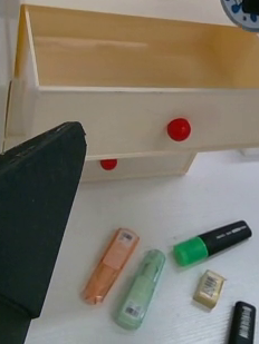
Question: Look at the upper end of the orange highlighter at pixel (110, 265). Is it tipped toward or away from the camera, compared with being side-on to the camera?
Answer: away from the camera

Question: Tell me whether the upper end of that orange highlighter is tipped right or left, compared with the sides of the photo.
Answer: right

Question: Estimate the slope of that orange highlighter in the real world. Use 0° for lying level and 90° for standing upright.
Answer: 3°

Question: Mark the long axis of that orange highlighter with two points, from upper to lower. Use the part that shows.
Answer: (131, 230) and (88, 303)

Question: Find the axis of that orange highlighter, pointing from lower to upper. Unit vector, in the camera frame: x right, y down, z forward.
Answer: [0.44, -0.67, 0.60]

